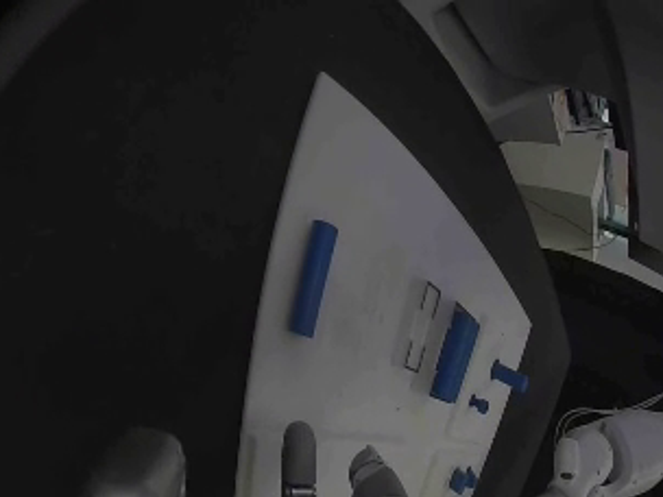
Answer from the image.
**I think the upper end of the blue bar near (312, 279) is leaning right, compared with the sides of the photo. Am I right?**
Yes

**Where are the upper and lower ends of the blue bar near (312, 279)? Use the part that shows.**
(326, 222) and (300, 335)

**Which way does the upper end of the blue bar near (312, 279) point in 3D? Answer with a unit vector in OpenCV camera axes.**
x=0.27, y=-0.94, z=0.20

